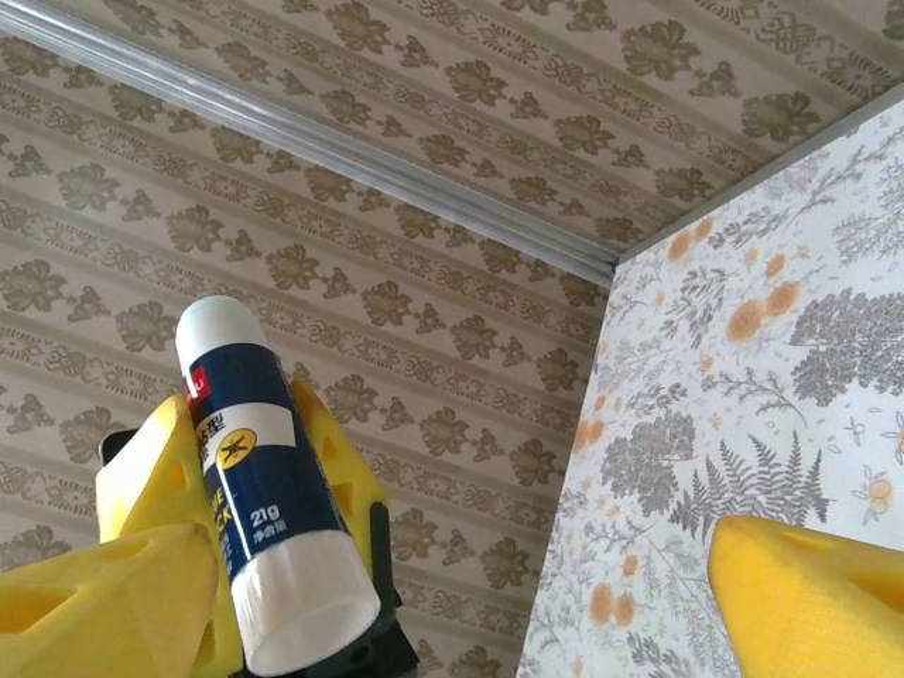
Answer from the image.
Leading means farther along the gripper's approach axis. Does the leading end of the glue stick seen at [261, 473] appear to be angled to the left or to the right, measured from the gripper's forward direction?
left
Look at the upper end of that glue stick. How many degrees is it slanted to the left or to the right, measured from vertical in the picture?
17° left
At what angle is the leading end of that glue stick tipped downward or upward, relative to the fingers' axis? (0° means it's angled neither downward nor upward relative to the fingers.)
21° up
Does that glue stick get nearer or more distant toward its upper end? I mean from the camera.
more distant
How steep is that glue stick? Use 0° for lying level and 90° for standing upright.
32°
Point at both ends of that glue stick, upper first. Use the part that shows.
[207, 297] and [321, 660]
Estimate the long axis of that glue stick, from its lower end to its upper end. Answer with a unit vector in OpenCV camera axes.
(-0.46, -0.64, 0.62)
